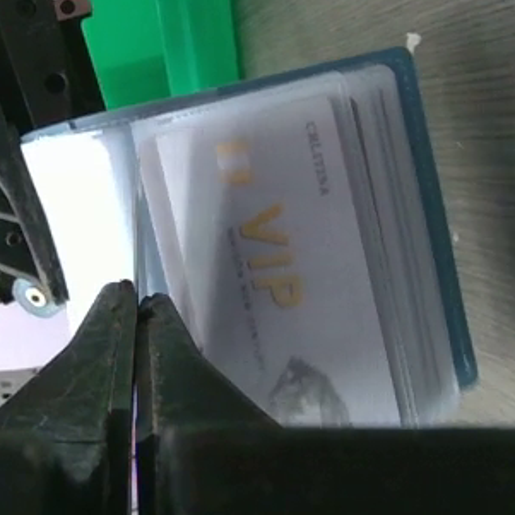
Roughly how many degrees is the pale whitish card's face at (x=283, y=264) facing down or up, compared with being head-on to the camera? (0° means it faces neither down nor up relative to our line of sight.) 5 deg down
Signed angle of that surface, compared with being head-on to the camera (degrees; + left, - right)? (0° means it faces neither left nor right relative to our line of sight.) -17
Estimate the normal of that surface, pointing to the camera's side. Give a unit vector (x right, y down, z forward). x=0.26, y=0.07, z=-0.96
